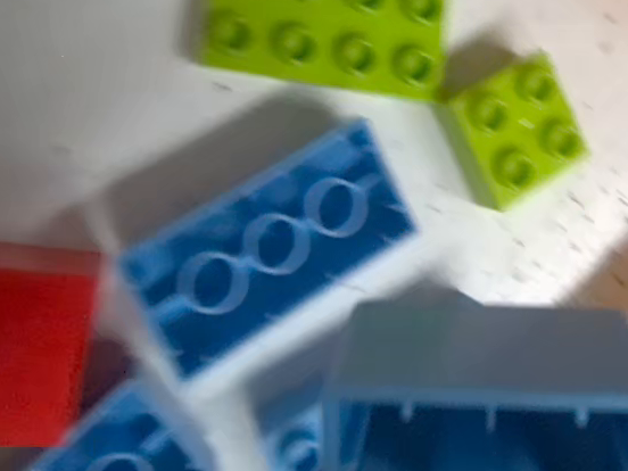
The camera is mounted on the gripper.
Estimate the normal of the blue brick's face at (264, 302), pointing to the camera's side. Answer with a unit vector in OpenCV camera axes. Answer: [0.16, 0.09, -0.98]
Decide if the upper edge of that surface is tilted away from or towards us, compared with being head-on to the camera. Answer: towards us
